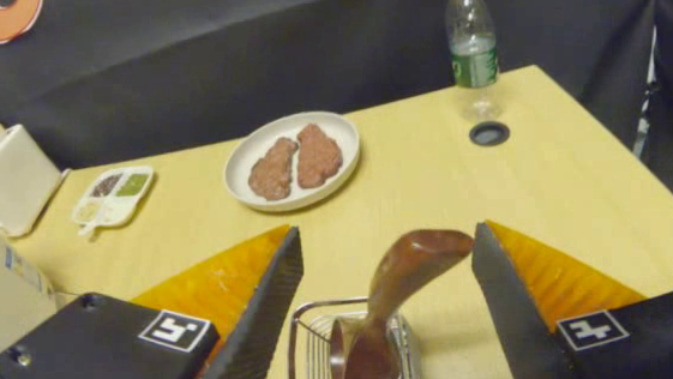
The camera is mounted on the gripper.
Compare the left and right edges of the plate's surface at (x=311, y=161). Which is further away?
left
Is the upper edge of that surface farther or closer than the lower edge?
farther
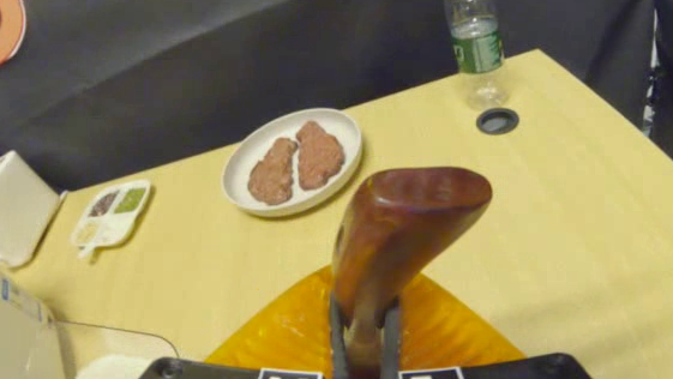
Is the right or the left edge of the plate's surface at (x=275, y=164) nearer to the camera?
right
